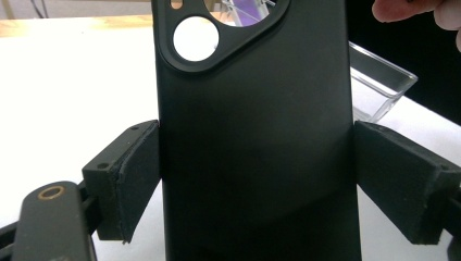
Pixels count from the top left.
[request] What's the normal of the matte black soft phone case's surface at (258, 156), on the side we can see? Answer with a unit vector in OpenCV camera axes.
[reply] [-0.10, -0.06, -0.99]
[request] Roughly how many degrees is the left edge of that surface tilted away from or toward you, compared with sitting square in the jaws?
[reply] Away by 6°.
